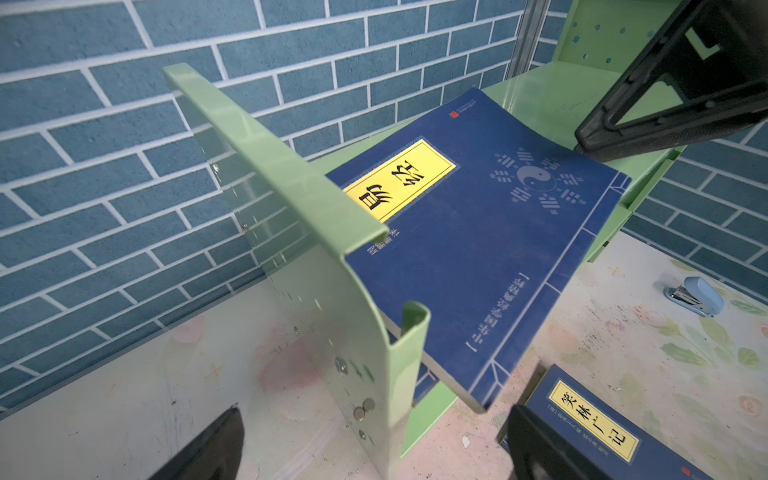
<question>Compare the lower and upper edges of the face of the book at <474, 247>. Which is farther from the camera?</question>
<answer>Upper</answer>
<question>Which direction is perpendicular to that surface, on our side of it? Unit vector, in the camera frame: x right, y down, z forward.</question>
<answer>(0.03, -0.64, -0.76)</answer>
